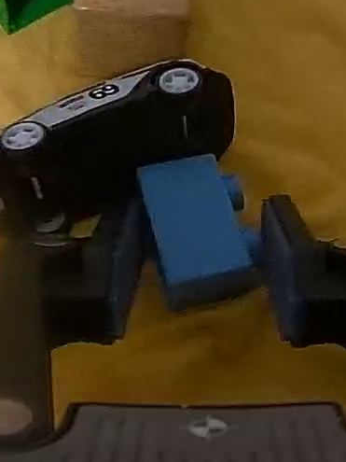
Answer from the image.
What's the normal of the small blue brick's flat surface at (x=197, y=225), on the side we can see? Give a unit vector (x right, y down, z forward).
(-0.03, -0.47, -0.88)
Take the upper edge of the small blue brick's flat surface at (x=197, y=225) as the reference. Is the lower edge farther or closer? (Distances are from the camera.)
closer
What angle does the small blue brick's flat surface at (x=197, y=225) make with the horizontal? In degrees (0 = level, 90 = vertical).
9°
